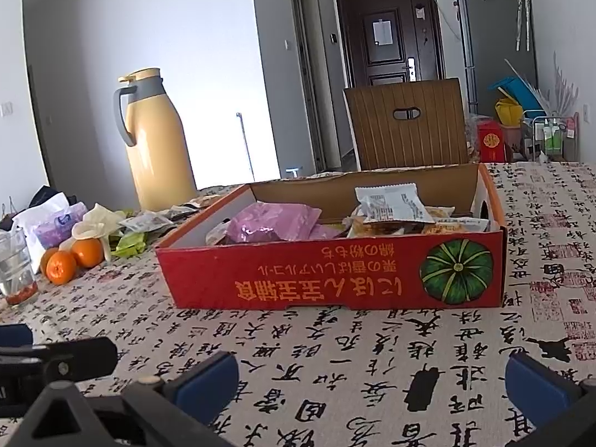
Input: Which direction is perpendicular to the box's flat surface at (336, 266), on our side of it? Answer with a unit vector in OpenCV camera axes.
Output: [-0.31, 0.42, -0.85]
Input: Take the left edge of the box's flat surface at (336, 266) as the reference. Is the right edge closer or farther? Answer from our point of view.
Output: Closer.
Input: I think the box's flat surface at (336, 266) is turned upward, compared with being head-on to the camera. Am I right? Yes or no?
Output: No.
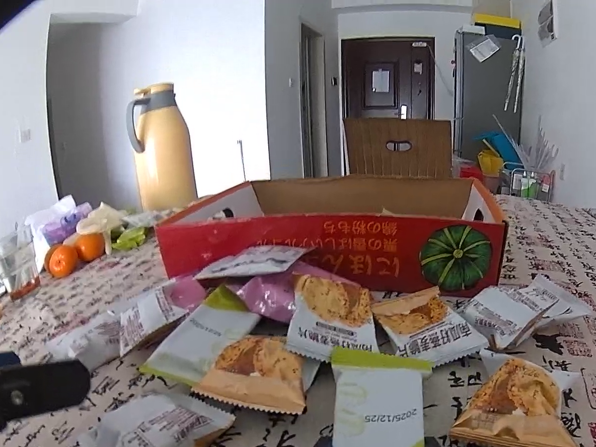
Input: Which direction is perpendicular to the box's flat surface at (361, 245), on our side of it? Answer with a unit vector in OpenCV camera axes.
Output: [-0.31, 0.33, -0.89]
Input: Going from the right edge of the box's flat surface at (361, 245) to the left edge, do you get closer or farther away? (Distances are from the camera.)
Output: Farther away.
